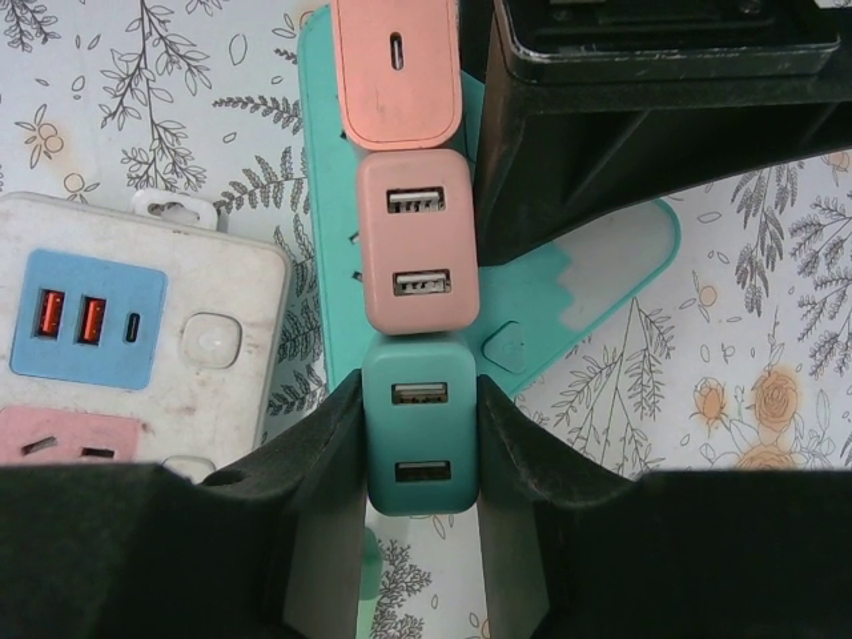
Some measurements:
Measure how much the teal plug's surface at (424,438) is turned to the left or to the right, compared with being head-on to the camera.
2 degrees right.
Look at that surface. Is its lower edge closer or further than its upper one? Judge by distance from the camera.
Further.
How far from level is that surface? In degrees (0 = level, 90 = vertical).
14 degrees.
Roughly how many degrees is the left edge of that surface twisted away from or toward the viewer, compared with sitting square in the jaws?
3 degrees toward.
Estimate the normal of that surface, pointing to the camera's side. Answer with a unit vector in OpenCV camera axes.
(0.04, 0.10, -0.99)
